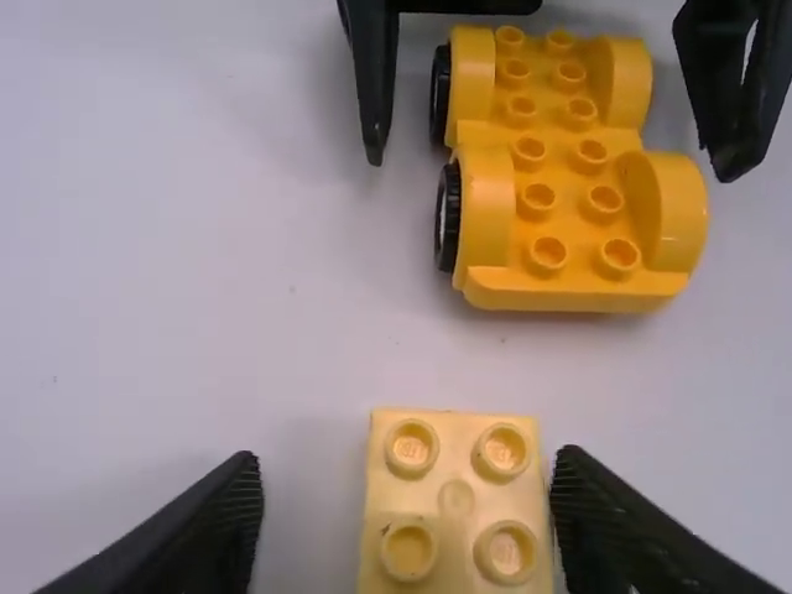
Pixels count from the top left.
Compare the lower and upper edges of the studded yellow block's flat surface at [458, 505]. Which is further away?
Upper

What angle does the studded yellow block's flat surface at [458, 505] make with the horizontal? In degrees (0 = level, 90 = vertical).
2°

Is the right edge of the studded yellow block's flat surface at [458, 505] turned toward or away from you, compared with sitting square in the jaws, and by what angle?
Away by 4°

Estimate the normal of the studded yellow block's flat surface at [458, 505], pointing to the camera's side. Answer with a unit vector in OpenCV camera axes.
[0.04, -0.52, -0.85]

